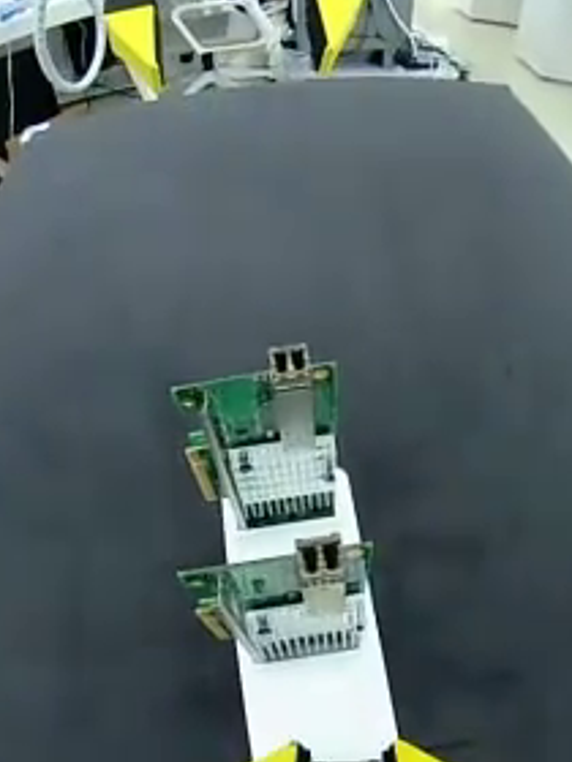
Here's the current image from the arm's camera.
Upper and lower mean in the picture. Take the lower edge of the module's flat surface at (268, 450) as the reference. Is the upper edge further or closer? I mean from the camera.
Closer
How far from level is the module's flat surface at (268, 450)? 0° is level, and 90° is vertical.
88 deg
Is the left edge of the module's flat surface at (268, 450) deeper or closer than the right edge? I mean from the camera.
Closer
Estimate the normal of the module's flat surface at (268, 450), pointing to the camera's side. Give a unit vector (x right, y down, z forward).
x=0.11, y=0.75, z=-0.65
